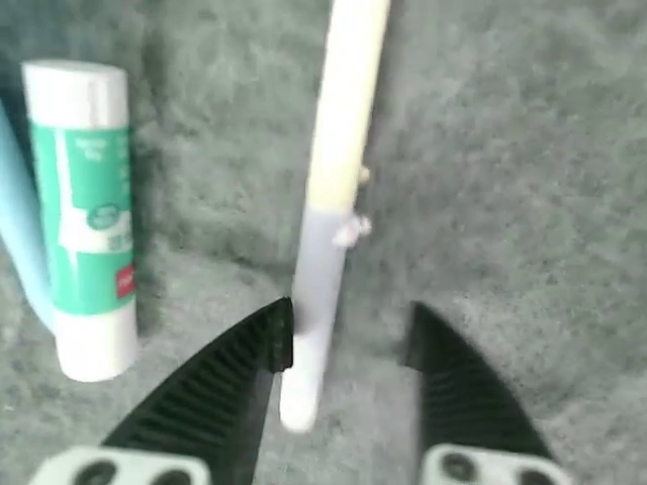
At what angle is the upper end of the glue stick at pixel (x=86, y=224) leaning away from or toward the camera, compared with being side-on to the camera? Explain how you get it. Ends: upper (x=73, y=61); lower (x=98, y=381)
Axis, lower to upper (right, down, forward): (0.09, -0.94, -0.33)
Result: 20° toward
